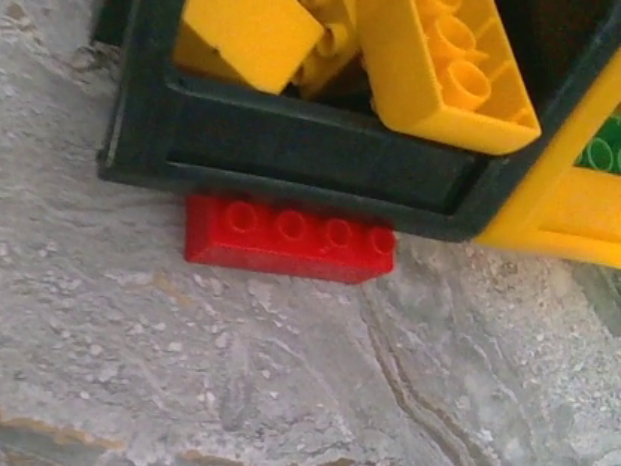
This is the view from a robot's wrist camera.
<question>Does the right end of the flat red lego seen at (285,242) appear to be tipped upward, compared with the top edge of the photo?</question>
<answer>No</answer>
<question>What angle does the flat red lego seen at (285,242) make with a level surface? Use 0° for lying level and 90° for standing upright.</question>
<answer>1°</answer>
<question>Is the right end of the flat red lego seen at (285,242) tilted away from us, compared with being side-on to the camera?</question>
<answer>Yes</answer>
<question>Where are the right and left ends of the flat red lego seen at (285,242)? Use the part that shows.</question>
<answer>(395,261) and (181,226)</answer>
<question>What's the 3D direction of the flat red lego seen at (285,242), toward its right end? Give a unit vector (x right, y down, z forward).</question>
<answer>(0.85, 0.17, 0.50)</answer>
